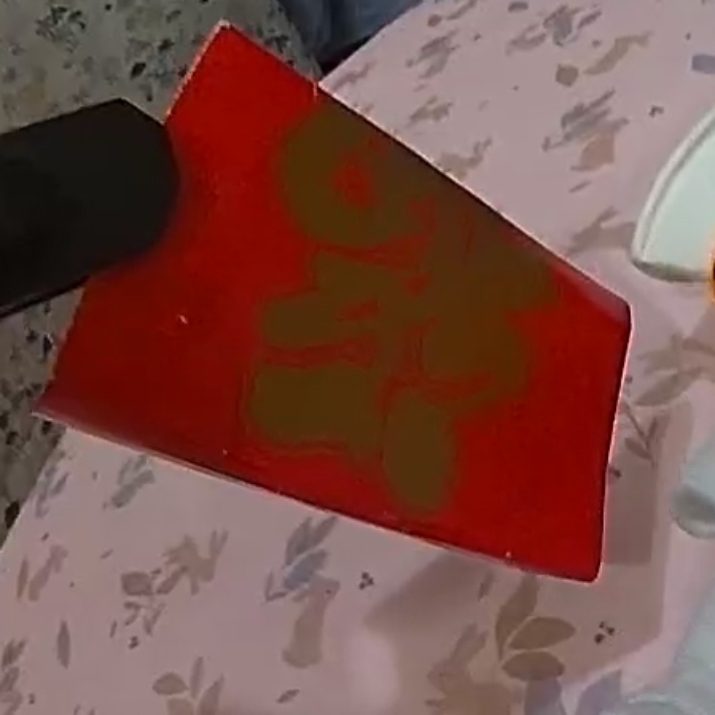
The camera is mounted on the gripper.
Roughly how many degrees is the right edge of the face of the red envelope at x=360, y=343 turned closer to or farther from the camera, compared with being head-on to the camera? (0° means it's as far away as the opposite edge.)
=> 28° farther from the camera.
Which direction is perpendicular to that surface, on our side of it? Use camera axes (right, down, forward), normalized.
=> [0.46, -0.10, -0.88]
